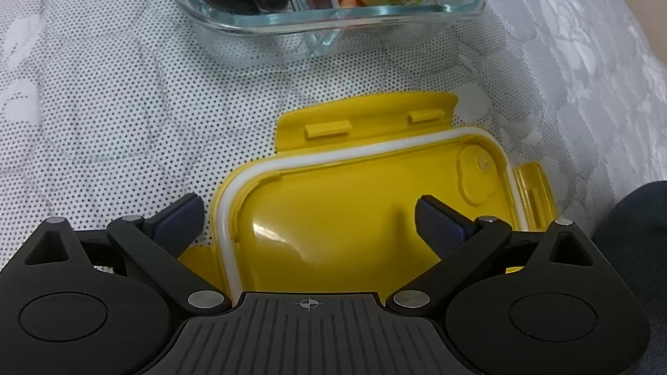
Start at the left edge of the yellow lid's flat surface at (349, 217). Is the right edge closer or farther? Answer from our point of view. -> farther
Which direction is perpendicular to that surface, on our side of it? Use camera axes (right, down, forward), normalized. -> [0.31, -0.19, -0.93]
